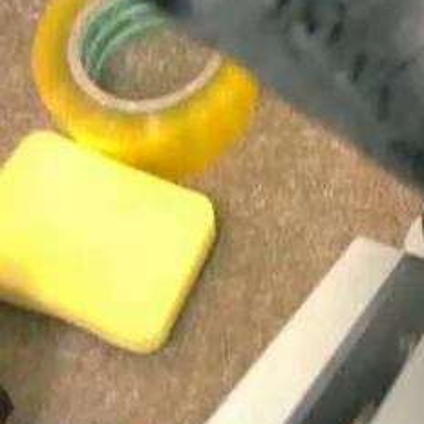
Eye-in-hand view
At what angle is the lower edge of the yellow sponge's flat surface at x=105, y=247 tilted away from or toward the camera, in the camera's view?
toward the camera by 19°

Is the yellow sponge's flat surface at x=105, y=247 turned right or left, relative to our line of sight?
left

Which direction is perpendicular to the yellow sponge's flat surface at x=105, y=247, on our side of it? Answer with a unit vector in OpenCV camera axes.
(-0.11, -0.33, -0.94)

